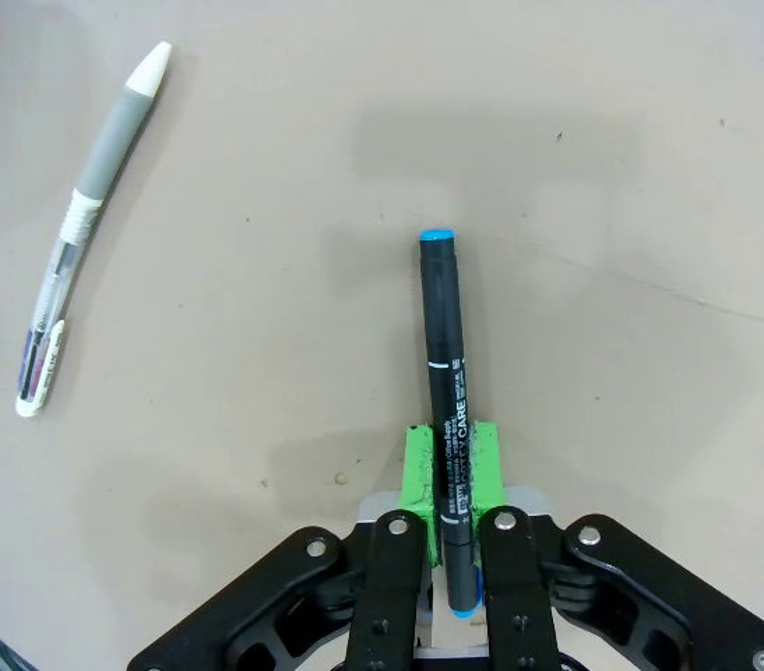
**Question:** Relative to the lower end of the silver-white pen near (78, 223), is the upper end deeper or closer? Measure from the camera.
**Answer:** closer

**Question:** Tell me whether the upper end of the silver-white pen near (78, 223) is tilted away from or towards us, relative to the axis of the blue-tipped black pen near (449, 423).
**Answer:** towards

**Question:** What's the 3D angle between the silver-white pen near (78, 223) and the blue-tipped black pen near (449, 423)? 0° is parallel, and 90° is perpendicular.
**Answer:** 39 deg

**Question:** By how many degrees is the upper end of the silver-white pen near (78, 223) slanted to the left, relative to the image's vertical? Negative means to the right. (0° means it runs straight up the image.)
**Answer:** -21

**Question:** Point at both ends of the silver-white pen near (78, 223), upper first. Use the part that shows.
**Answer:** (167, 43) and (25, 417)

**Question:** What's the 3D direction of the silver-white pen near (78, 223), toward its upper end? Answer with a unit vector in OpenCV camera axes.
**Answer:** x=0.53, y=-0.79, z=-0.29

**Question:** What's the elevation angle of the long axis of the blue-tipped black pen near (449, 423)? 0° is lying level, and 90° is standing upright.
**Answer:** 8 deg

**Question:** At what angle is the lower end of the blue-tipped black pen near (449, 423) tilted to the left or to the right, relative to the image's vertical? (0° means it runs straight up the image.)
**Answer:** right by 4 deg

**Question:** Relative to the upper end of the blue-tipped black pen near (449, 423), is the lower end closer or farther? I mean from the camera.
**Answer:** farther

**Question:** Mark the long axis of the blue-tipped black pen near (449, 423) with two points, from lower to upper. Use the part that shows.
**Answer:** (463, 617) and (435, 229)

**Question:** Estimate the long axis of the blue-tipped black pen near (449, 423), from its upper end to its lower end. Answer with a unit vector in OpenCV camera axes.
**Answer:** x=0.09, y=0.99, z=0.12

